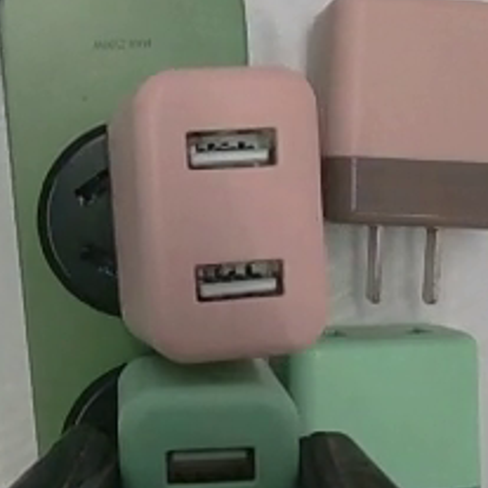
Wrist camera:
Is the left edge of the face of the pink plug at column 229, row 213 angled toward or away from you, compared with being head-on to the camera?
Toward

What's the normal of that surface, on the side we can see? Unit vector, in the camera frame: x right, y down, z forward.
x=0.17, y=0.02, z=-0.99

